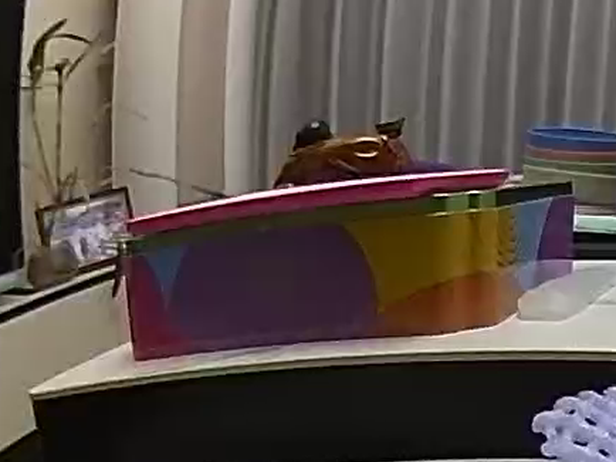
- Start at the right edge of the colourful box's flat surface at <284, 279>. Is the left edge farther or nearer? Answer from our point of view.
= Farther
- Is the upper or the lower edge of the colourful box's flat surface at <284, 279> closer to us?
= Upper
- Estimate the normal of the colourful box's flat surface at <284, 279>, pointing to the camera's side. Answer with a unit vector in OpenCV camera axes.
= (-0.47, 0.11, -0.87)
